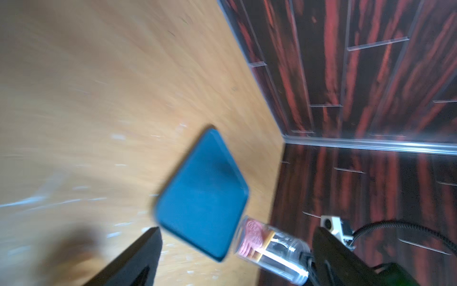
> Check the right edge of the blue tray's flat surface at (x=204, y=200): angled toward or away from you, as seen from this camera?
away from me
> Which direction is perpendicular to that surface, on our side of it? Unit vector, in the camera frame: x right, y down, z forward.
x=0.83, y=0.07, z=-0.55
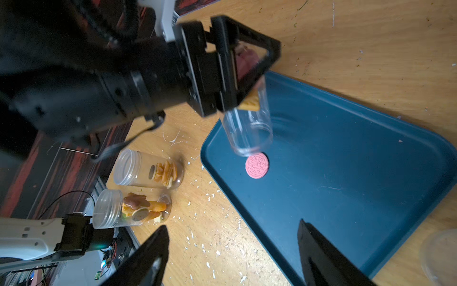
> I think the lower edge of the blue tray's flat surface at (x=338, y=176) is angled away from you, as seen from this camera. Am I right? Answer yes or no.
no
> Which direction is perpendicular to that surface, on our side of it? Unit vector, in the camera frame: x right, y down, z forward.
x=-0.57, y=-0.30, z=-0.77
